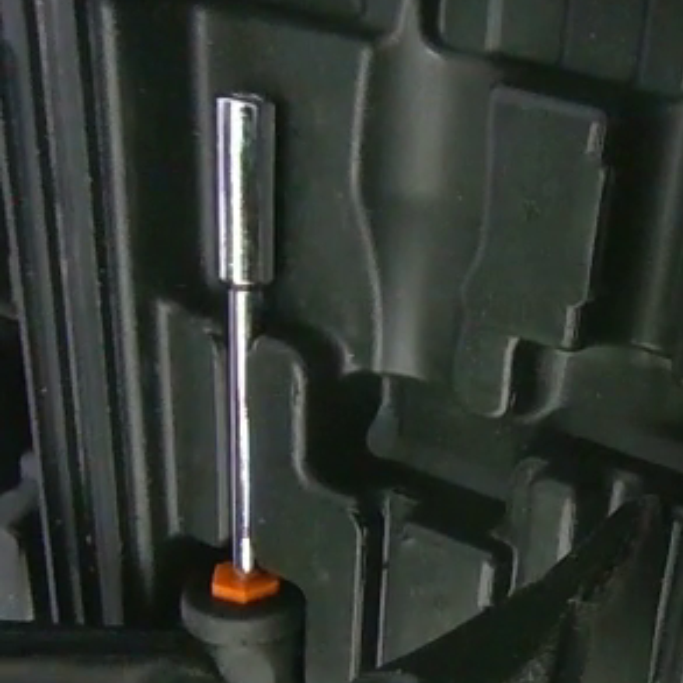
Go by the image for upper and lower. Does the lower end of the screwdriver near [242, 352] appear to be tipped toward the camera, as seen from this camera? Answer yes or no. no
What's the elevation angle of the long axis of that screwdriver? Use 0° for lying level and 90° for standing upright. 5 degrees
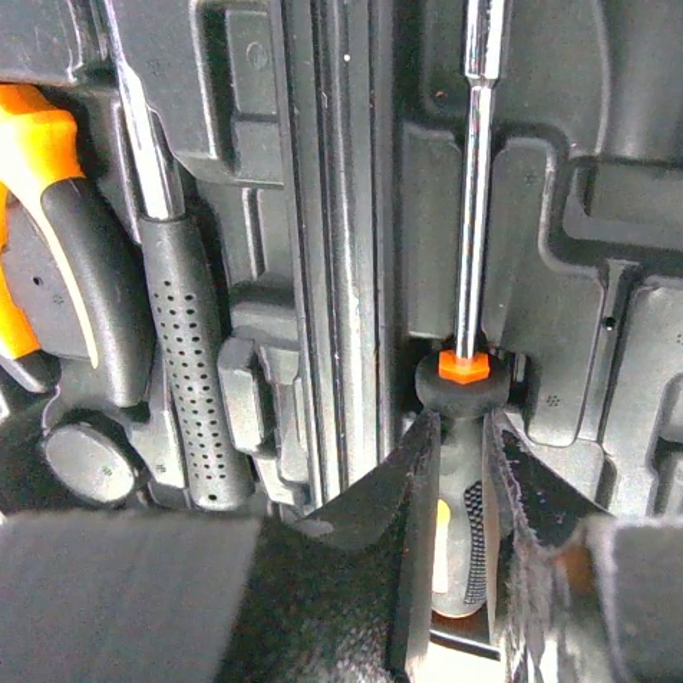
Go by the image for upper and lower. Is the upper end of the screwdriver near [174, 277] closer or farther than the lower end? closer
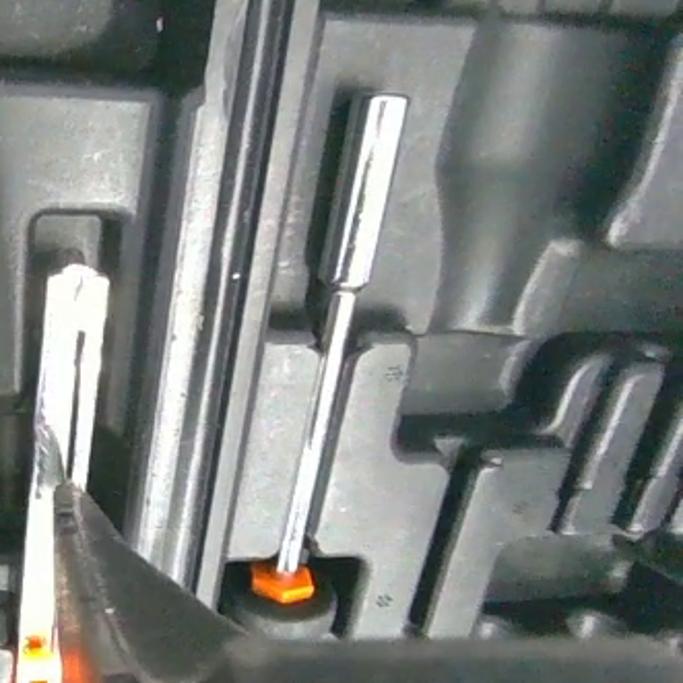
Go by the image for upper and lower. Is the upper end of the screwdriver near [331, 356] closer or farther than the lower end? closer
